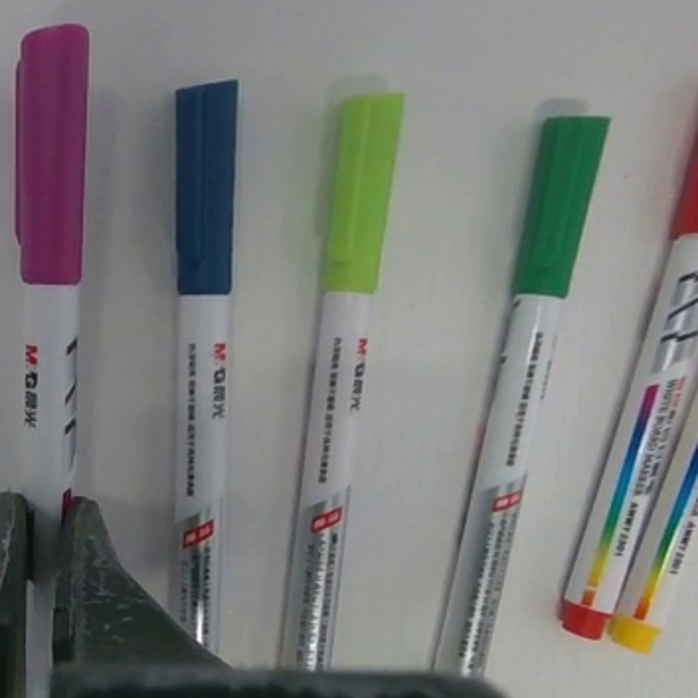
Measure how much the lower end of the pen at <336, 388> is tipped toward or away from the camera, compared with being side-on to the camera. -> 4° away
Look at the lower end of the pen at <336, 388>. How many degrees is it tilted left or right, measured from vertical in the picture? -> 7° left
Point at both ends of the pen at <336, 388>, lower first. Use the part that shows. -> <301, 669> and <371, 93>
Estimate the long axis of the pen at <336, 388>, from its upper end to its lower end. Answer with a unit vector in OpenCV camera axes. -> (-0.10, 0.99, 0.01)
